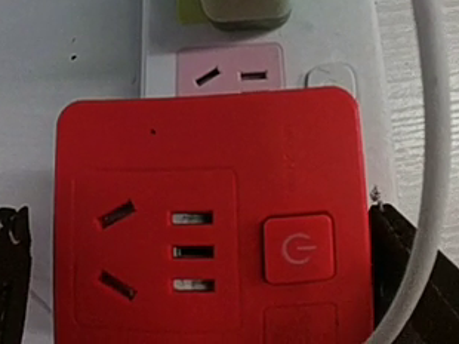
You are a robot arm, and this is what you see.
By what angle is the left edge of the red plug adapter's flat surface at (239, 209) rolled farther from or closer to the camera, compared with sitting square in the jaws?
8 deg farther
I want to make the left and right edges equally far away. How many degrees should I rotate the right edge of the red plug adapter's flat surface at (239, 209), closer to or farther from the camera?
turn it 3 deg farther from the camera
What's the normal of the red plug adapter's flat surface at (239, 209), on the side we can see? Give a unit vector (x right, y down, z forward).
[-0.07, -0.06, -1.00]
